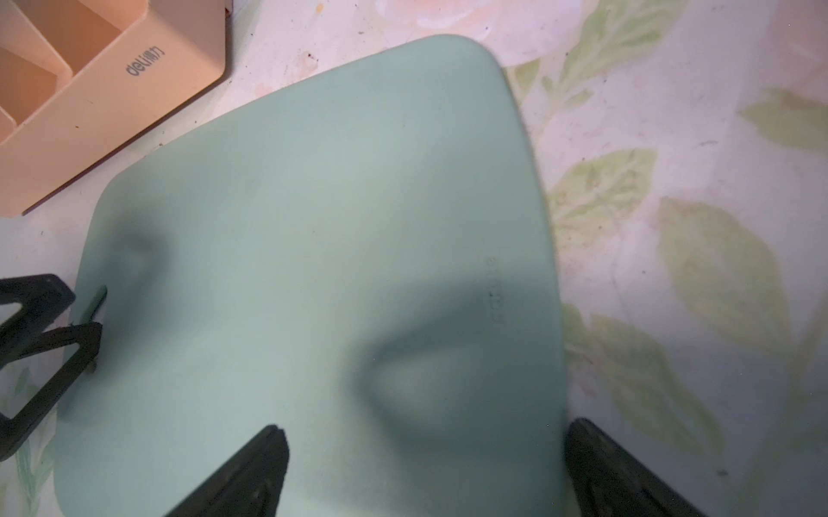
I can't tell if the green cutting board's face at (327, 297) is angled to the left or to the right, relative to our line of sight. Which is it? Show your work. Normal (right, down, forward): x=-0.35, y=-0.19, z=-0.92
Result: Left
